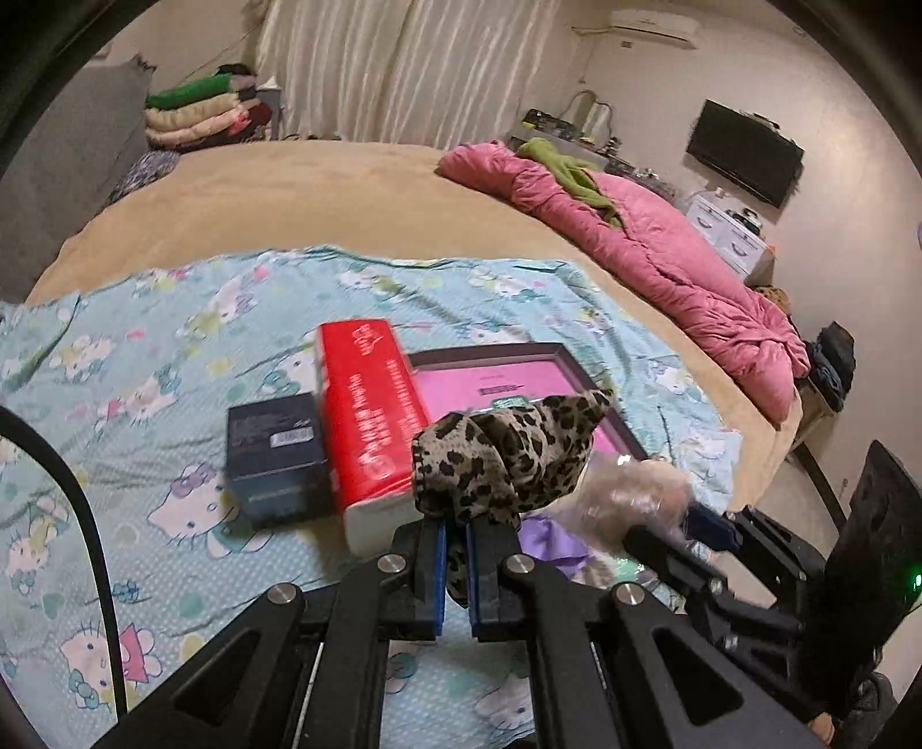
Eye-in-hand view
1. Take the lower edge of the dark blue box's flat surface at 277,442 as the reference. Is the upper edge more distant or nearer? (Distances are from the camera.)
more distant
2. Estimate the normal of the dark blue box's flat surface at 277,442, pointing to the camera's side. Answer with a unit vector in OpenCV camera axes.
[0.18, -0.75, -0.63]
